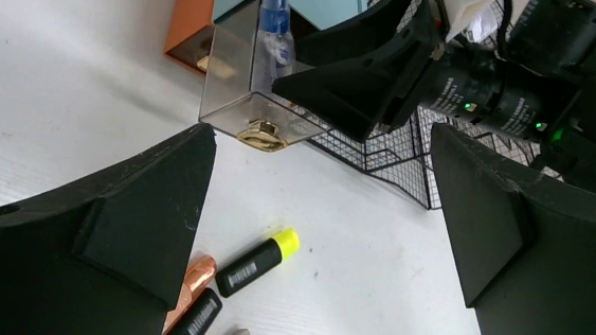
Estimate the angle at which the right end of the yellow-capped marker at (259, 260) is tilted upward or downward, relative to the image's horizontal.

33° upward

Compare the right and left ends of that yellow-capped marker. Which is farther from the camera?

the right end

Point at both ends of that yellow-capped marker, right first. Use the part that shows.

(297, 235) and (217, 288)

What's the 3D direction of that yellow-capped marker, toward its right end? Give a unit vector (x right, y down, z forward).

x=0.61, y=-0.26, z=0.75

